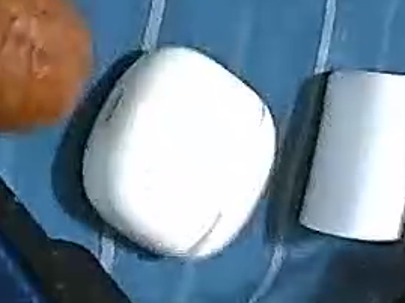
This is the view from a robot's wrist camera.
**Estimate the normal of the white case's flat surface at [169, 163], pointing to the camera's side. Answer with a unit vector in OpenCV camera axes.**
(0.58, 0.23, -0.78)

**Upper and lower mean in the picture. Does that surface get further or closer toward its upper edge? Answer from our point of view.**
Closer

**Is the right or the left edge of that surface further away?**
Right

